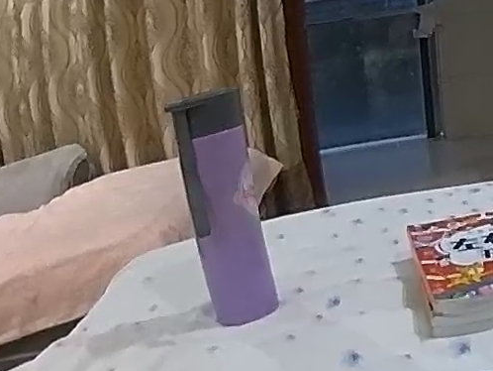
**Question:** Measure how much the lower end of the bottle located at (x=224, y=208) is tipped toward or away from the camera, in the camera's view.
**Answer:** away from the camera by 14 degrees

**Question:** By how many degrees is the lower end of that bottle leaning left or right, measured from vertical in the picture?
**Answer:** right by 12 degrees

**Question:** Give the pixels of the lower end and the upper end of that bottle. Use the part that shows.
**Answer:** (x=252, y=321) and (x=206, y=92)

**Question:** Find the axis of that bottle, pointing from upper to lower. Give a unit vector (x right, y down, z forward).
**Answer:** x=0.21, y=0.96, z=0.21

